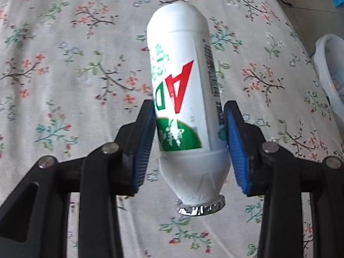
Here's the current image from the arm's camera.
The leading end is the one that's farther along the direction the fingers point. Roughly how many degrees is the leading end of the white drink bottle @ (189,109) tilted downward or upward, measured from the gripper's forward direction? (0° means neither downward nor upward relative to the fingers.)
55 degrees upward
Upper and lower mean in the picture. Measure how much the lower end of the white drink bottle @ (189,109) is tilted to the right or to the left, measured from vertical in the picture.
8 degrees to the right
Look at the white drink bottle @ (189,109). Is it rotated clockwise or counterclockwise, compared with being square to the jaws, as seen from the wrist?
Counterclockwise
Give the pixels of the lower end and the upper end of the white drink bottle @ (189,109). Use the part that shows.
(204,214) and (174,2)
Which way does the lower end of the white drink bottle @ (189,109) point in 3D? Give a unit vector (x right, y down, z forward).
x=0.13, y=0.99, z=0.00
